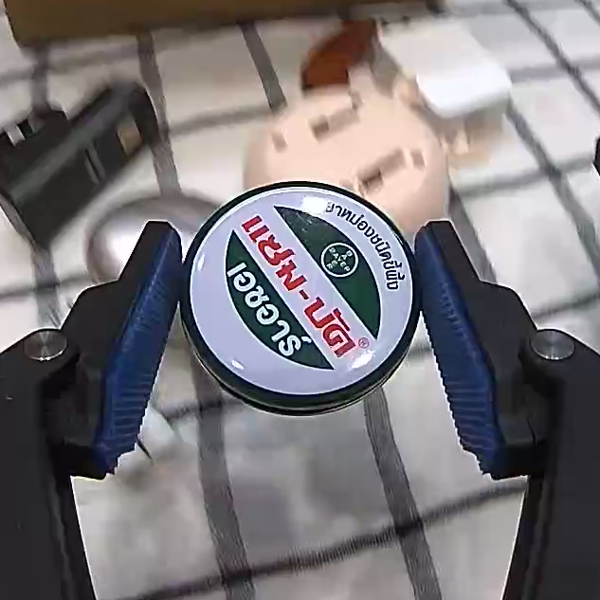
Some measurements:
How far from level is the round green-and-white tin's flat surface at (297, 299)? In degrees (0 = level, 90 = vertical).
9 degrees
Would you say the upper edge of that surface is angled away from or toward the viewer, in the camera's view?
away from the viewer
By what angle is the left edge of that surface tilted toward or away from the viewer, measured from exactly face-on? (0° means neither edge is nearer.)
2 degrees toward the viewer
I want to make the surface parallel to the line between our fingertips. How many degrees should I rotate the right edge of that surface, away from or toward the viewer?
turn it 1 degree toward the viewer
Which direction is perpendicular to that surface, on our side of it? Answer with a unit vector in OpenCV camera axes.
(0.04, -0.27, -0.96)
